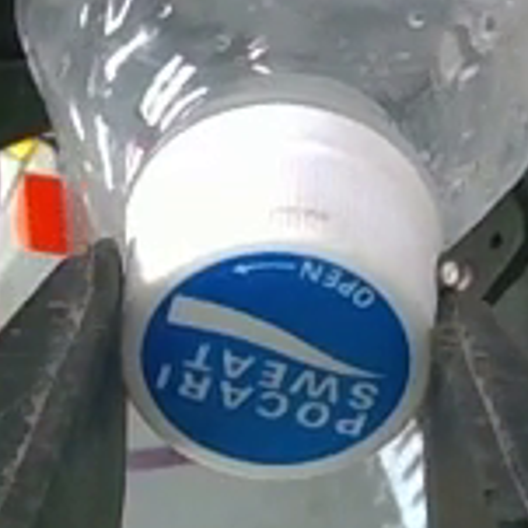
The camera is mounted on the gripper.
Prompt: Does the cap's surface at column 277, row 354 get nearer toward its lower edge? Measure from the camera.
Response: No.

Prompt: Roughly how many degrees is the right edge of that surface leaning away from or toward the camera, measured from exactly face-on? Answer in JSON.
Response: {"direction": "away", "degrees": 2}

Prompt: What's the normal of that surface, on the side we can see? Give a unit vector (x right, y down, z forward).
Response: (0.02, 0.33, -0.94)

